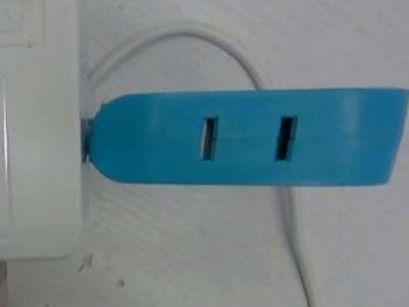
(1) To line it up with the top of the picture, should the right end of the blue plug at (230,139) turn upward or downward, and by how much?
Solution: Turn it 2° down
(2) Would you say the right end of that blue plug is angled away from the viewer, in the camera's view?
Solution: Yes
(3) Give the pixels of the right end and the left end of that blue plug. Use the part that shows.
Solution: (402,134) and (90,144)
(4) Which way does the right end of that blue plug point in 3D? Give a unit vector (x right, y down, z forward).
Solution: (0.99, 0.03, 0.14)
